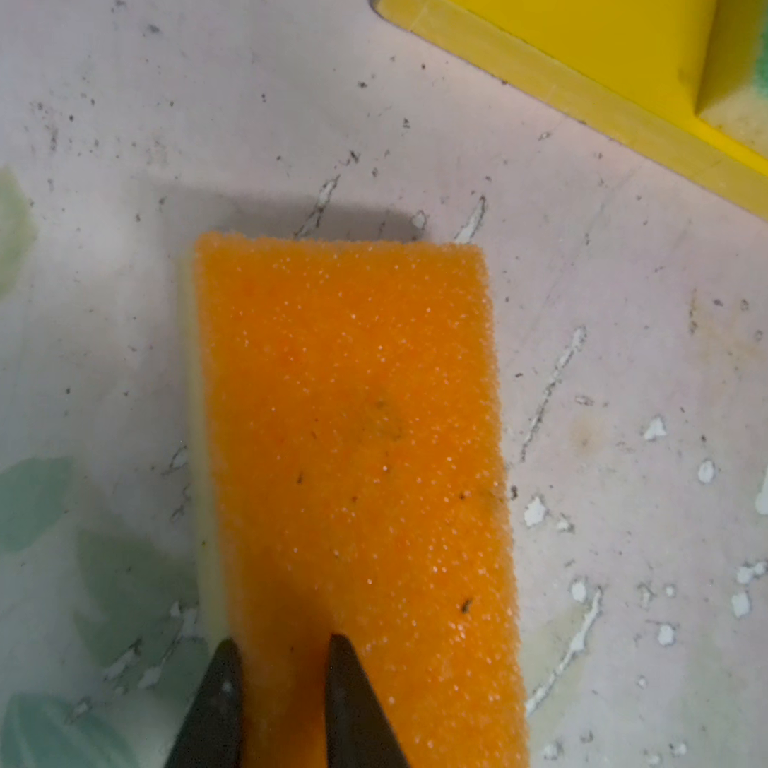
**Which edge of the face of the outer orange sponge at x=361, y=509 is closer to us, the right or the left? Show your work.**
Normal (right, down, forward): (0.41, -0.13, -0.90)
Result: left

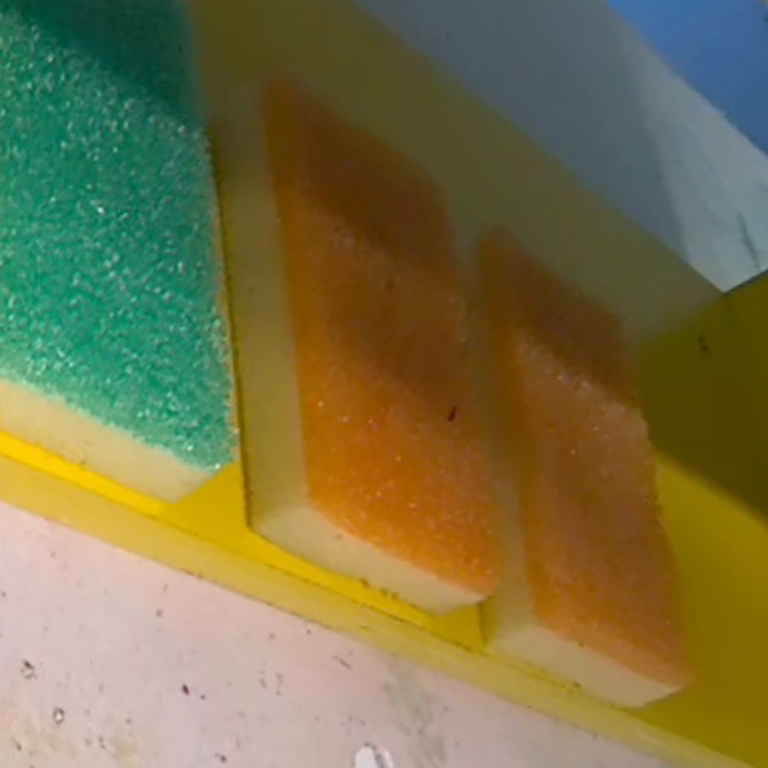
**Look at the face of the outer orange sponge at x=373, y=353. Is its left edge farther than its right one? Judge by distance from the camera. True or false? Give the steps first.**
Normal (right, down, forward): (0.77, -0.43, -0.47)
Result: false

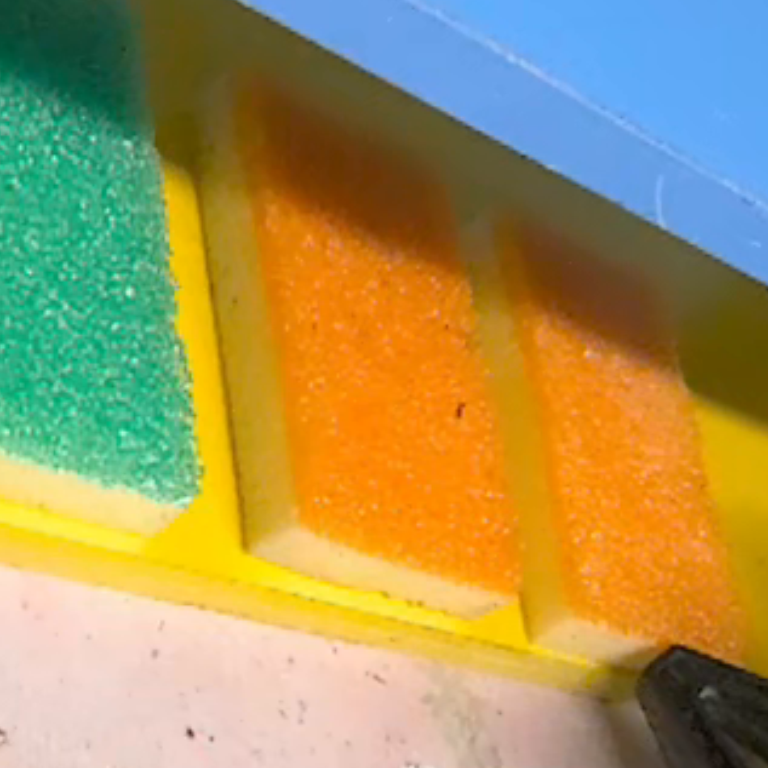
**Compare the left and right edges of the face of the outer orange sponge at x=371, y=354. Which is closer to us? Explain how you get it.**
Normal (right, down, forward): (0.66, -0.45, -0.60)
Result: left

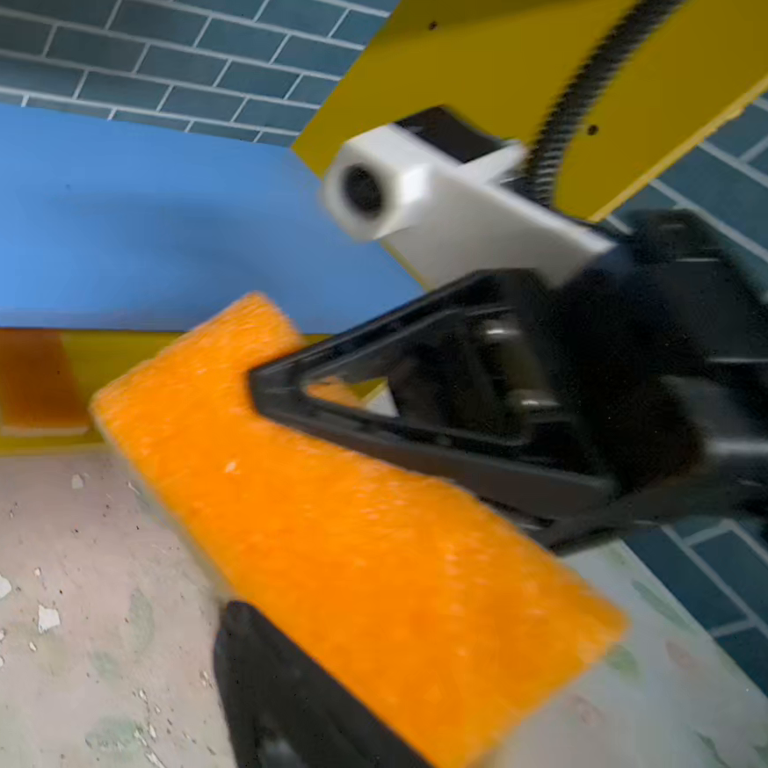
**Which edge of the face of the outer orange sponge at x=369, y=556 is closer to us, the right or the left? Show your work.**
Normal (right, down, forward): (0.30, -0.45, -0.84)
Result: left

